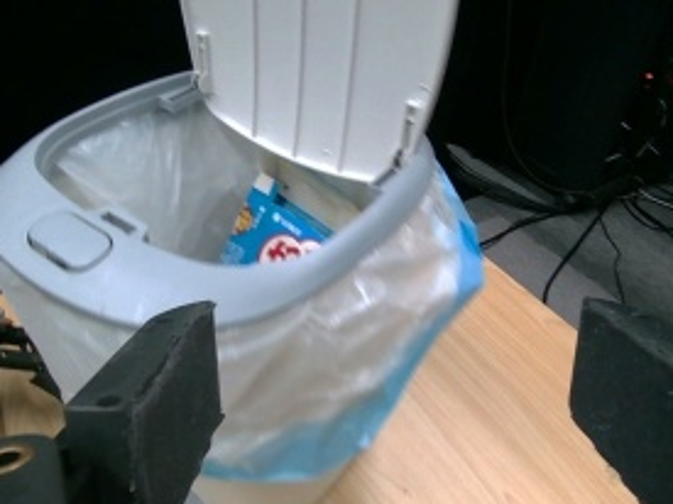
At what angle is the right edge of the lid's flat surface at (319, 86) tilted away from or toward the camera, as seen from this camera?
38 degrees toward the camera

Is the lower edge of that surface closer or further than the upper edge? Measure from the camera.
further

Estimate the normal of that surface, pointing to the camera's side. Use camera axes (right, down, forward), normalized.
(-0.58, 0.43, -0.70)

